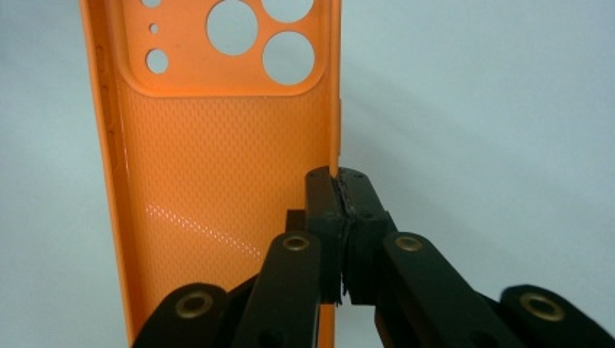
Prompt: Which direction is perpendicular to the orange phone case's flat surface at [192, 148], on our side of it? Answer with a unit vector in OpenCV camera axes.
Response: x=0.02, y=0.20, z=-0.98

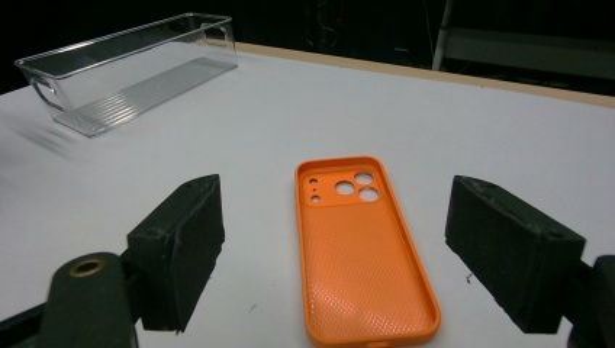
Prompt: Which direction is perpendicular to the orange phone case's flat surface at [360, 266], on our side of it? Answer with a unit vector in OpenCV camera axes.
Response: x=-0.07, y=-0.76, z=-0.64

